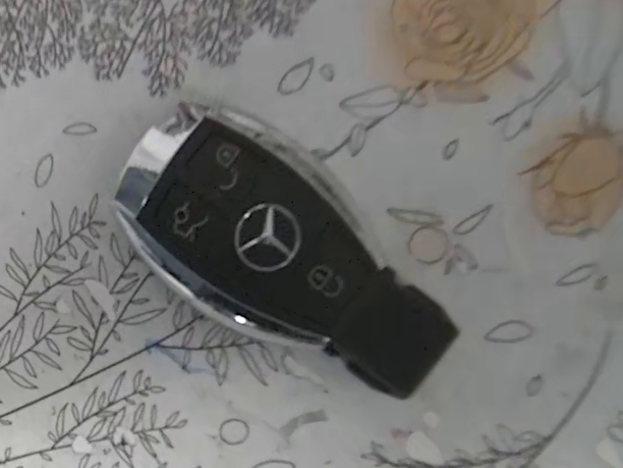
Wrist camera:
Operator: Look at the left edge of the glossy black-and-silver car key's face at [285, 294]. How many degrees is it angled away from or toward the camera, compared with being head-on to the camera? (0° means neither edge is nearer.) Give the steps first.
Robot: Normal (right, down, forward): x=0.11, y=-0.09, z=-0.99
Result: 4° toward
